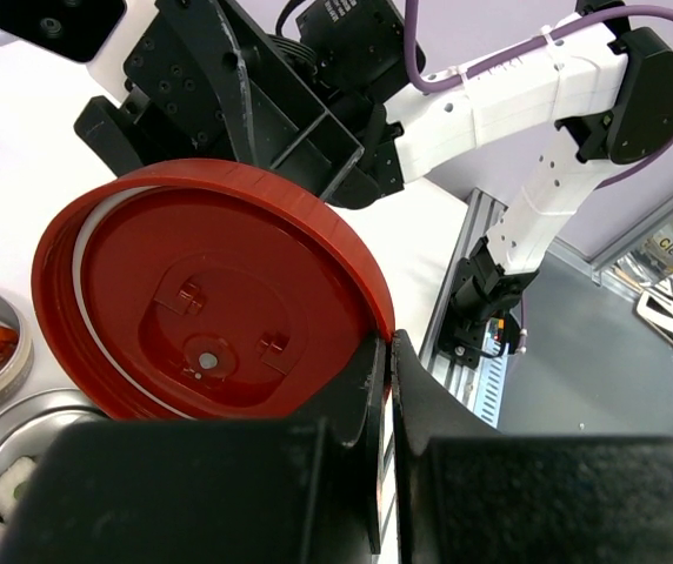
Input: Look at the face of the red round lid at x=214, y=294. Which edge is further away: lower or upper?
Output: The lower edge.
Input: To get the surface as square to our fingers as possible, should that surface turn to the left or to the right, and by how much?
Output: Turn it to the right by 4°.
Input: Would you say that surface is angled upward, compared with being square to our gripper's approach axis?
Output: Yes.
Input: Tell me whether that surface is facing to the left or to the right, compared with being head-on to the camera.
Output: To the left.
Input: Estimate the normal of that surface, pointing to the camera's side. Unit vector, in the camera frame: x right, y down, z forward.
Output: (-0.16, 0.54, -0.83)
